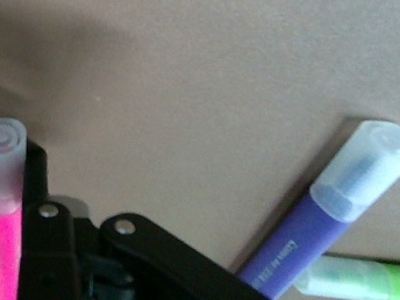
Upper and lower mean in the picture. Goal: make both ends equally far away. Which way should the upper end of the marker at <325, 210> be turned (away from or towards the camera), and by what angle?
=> turn it 45° away from the camera
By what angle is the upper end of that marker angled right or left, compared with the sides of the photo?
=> 39° right
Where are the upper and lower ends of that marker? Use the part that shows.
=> <395, 124> and <257, 294>
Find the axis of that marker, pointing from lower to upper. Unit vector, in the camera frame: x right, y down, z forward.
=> (0.31, -0.65, -0.70)
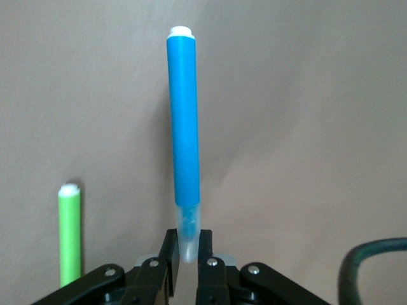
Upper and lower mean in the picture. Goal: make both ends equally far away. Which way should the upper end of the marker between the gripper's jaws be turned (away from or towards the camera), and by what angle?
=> turn it 17° away from the camera
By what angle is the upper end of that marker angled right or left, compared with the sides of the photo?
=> 2° left
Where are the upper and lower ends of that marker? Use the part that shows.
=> <180, 26> and <189, 262>
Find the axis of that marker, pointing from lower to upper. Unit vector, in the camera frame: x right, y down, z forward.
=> (-0.02, -0.96, -0.27)
